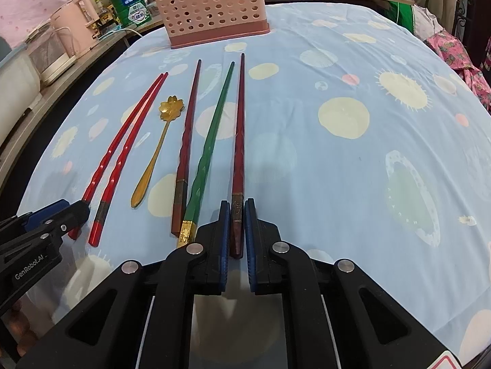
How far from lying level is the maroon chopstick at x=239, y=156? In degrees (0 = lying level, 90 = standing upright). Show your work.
Ends: lower x=235, y=258; upper x=242, y=53
Axis, upper to lower (right, down, forward): x=-0.01, y=0.86, z=-0.51
Up: x=-0.18, y=-0.50, z=-0.85
Result: 0 degrees
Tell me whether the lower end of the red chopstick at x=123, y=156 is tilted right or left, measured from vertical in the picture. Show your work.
Ends: lower x=92, y=246; upper x=167, y=72
Result: Left
